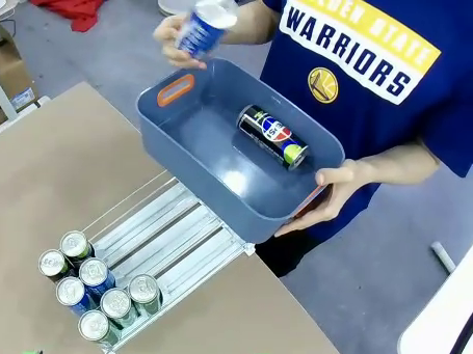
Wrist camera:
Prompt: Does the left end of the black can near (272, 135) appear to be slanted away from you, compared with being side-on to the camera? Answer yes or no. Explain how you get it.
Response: Ends: left (242, 111); right (302, 161)
Axis, right to left (right, down, forward): [-0.72, -0.65, 0.25]
Result: Yes

